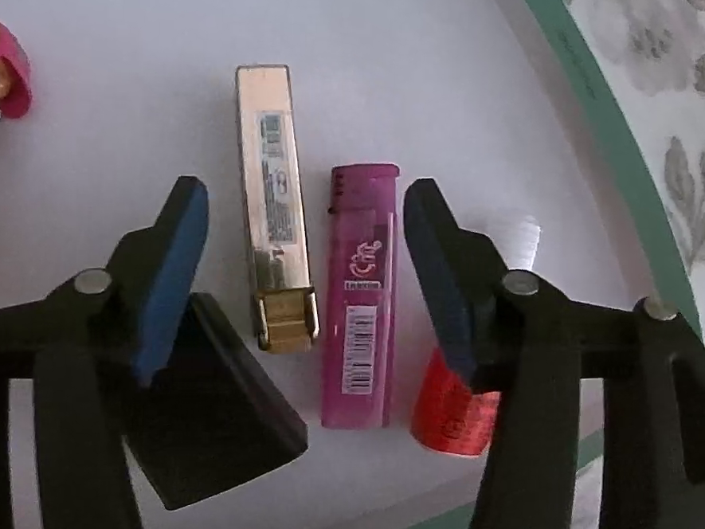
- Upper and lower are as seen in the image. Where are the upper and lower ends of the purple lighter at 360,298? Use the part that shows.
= 362,164 and 354,430
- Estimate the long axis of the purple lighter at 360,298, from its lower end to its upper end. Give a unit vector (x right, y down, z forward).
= [0.01, -1.00, 0.01]
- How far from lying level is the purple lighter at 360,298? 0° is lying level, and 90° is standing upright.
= 1°
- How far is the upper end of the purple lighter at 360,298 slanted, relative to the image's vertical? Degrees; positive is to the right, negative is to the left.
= 2
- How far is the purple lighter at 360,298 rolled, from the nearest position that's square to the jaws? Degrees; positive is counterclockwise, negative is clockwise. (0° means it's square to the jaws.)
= -3
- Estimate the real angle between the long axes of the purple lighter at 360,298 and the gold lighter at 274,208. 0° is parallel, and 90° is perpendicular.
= 8°
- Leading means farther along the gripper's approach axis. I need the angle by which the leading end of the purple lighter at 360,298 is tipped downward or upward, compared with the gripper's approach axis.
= upward by 51°
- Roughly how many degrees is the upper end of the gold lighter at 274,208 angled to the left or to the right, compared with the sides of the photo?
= to the left by 5°
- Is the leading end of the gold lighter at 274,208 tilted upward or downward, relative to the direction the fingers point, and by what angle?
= upward by 50°
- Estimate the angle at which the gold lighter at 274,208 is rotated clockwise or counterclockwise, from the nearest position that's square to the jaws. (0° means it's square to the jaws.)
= counterclockwise by 8°
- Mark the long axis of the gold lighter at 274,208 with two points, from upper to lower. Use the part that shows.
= 261,63 and 289,352
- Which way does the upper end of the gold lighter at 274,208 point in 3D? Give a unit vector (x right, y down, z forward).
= [-0.13, -0.99, 0.01]
